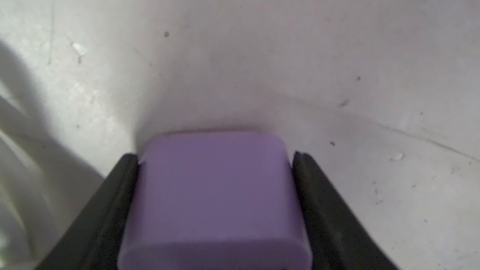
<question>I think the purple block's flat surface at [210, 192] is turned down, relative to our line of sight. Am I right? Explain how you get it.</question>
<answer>Normal (right, down, forward): x=0.09, y=-0.59, z=-0.80
Result: no</answer>
